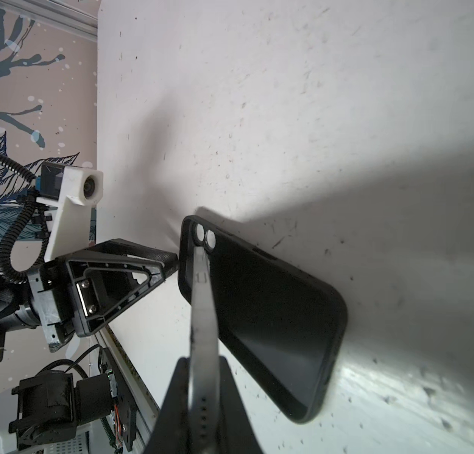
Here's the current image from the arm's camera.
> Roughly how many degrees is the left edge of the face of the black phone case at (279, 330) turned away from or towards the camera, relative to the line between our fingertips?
58° away.
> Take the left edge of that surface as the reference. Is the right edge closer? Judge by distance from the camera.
Yes.
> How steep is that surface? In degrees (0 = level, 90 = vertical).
2°.
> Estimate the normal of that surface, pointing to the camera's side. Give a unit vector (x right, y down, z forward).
[-0.76, 0.05, -0.65]
